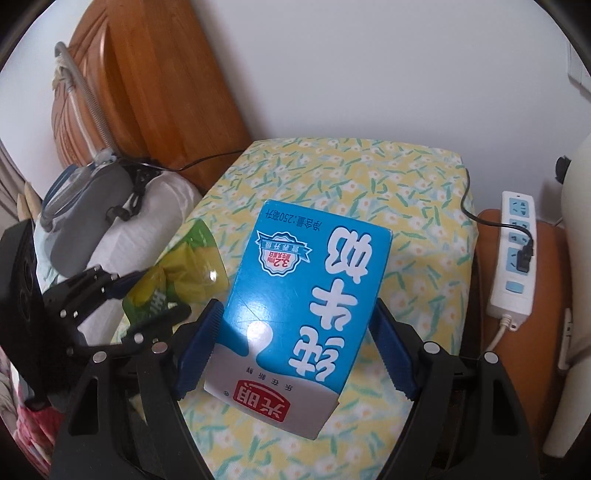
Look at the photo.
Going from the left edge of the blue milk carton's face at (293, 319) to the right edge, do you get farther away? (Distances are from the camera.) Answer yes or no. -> No.
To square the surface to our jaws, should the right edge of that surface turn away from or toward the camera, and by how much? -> Turn it away from the camera by 14 deg.
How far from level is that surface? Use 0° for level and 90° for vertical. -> 21 deg.
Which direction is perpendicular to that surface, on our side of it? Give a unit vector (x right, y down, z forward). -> [-0.23, -0.25, -0.94]
